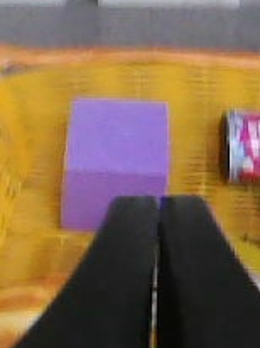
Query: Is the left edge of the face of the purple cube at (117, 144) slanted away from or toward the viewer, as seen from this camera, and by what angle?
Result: Toward by 4°
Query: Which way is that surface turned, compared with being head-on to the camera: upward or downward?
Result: Up
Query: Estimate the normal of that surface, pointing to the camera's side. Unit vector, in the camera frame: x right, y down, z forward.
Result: (0.06, -0.68, -0.73)
